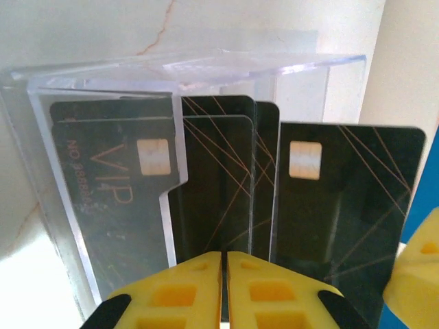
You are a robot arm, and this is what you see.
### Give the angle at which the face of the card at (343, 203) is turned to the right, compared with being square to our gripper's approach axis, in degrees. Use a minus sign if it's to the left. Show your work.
Normal (right, down, forward): [-0.31, 0.32, -0.89]
Fingers: [0.01, -0.43, 0.90]
Result: -18

